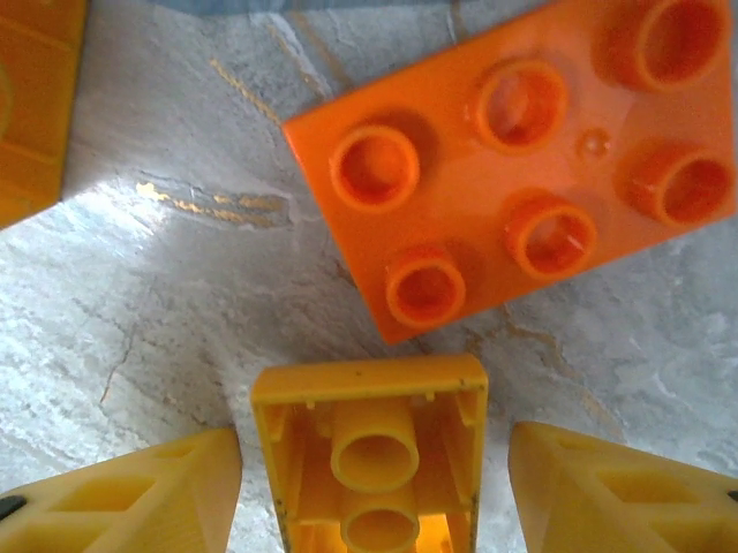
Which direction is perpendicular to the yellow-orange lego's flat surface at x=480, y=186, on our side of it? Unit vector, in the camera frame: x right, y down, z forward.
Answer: [0.04, 0.43, -0.90]
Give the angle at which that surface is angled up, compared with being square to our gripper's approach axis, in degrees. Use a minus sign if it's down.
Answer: 0
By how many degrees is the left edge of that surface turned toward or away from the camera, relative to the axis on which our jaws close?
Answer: 2° toward
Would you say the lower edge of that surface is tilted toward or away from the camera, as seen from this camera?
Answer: Away
